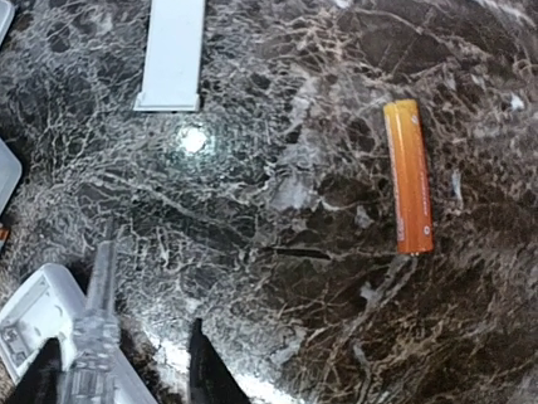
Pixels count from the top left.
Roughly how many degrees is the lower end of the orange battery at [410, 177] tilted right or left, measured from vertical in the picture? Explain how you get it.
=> Ends: lower [417, 253]; upper [397, 101]
Result: 7° right.
